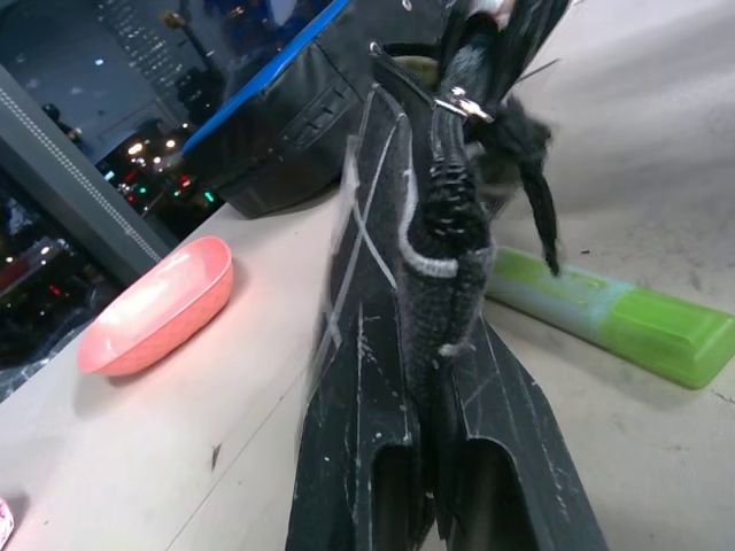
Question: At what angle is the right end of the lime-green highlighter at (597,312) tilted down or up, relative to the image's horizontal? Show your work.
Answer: Ends: right (732,360); left (489,273)
Result: 20 degrees down

